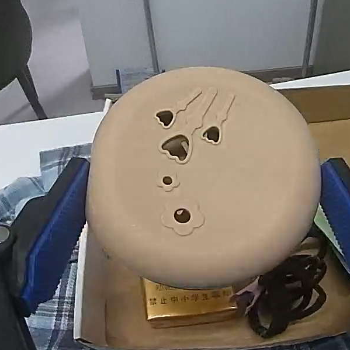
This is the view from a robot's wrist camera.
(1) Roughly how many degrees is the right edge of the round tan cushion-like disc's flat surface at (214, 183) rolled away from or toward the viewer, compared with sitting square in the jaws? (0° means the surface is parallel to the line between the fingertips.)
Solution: 1 degree away from the viewer.
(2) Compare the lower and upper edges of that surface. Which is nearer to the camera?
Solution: The lower edge.
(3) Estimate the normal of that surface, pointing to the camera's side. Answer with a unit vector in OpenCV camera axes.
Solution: x=-0.05, y=-0.38, z=-0.92
